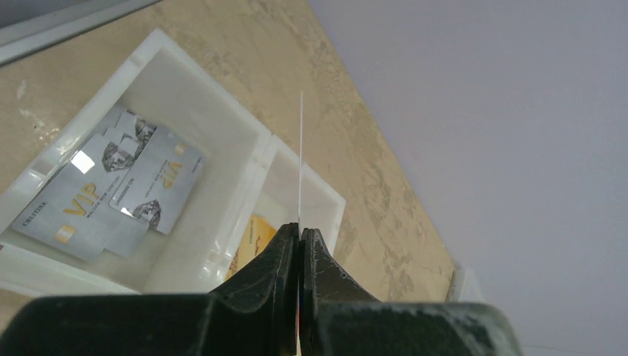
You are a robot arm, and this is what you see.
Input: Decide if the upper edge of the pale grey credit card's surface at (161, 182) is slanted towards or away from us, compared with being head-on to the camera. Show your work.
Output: Normal (right, down, forward): [0.75, -0.18, -0.64]
Result: away
